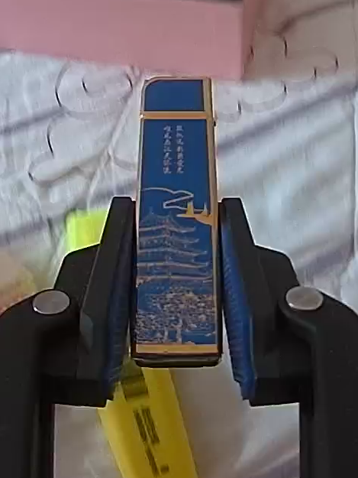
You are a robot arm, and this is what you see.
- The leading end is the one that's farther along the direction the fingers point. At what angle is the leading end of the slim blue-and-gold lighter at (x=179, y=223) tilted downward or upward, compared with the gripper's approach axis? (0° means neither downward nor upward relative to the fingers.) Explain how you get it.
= Ends: upper (x=179, y=77); lower (x=179, y=367)
Axis, lower to upper (right, down, forward): [0.00, -0.88, 0.48]
Fingers: [-0.02, -0.53, 0.85]
Result: 29 degrees upward.
